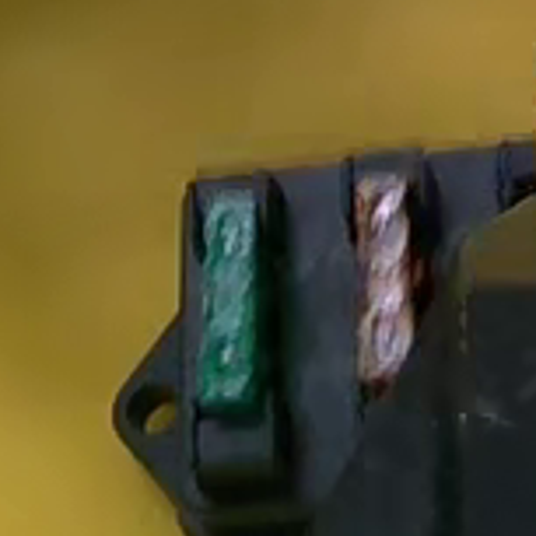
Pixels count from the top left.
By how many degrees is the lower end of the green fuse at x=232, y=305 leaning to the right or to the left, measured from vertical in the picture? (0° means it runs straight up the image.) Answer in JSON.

{"direction": "none", "degrees": 0}

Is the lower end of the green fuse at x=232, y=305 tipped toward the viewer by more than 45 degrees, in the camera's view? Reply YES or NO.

NO

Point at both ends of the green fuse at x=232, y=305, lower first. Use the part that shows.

x=231, y=422 and x=232, y=190

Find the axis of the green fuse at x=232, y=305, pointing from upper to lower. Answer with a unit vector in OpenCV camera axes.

x=0.01, y=0.88, z=-0.47

